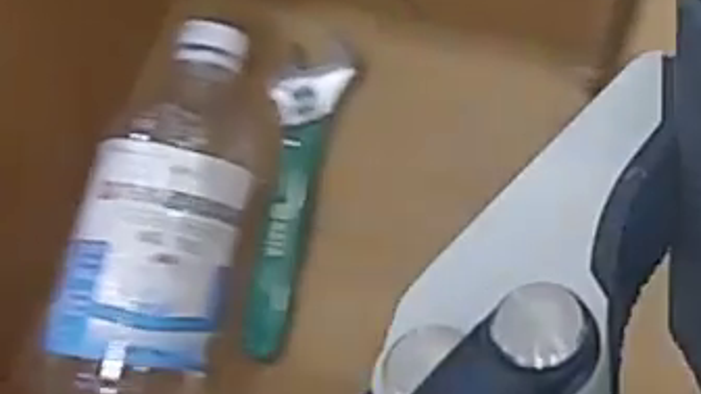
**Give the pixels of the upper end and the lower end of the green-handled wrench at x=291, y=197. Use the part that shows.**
x=322, y=40 and x=259, y=361

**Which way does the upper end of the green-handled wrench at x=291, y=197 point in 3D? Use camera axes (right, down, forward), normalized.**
[0.15, -0.98, 0.14]

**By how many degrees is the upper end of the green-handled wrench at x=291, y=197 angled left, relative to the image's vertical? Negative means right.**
-11

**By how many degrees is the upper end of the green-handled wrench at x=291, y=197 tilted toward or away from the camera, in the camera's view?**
8° away

